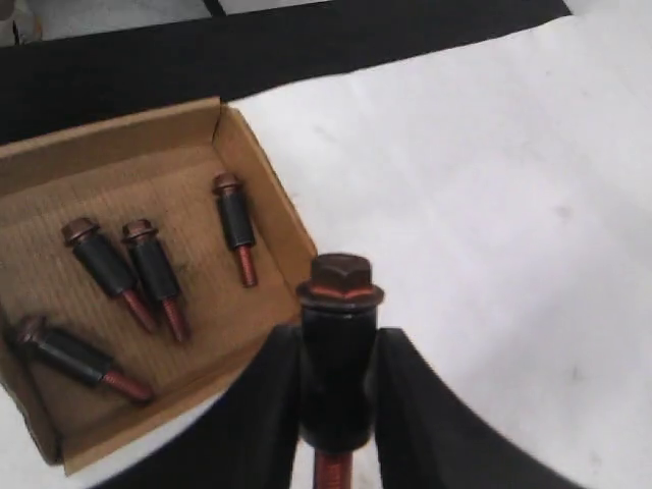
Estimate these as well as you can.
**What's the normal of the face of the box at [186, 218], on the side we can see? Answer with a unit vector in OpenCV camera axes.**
[0.43, -0.27, -0.87]

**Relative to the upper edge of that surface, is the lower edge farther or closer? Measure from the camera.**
Closer

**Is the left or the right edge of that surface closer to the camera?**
Left

